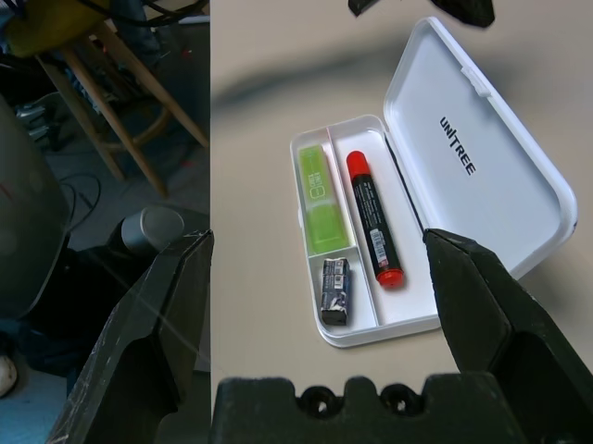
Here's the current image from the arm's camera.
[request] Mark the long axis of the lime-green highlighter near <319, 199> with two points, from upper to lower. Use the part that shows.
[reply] <310, 146> and <328, 252>
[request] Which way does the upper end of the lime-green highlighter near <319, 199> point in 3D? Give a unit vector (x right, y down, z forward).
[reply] (-0.09, -0.80, 0.59)
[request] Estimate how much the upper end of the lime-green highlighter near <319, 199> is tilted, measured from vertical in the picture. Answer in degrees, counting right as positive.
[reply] -10
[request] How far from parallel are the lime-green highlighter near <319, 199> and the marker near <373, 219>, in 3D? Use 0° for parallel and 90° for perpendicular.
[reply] 1 deg
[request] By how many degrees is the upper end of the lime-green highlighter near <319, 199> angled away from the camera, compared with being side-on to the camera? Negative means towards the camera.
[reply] 40
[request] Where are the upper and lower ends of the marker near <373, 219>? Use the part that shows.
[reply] <353, 151> and <392, 287>
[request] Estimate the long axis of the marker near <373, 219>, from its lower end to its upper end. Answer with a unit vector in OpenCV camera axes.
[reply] (-0.10, -0.79, 0.60)
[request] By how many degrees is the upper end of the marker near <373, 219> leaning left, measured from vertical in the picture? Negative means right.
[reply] 16
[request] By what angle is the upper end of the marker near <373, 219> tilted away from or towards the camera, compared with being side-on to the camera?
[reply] 37 deg away from the camera
